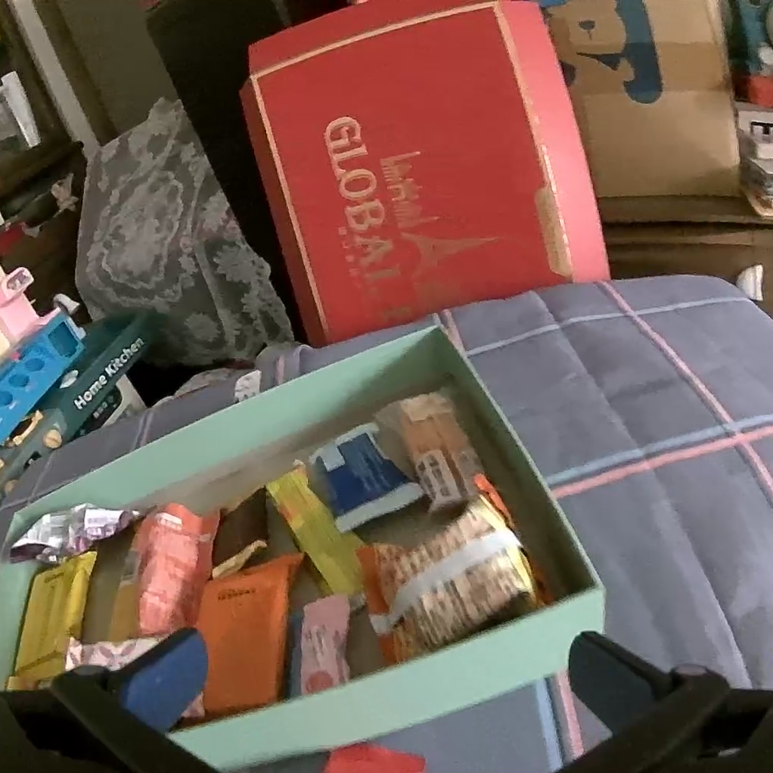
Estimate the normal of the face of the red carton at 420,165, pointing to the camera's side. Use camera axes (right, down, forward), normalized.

[-0.23, 0.32, -0.92]

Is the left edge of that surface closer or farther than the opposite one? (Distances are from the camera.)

farther

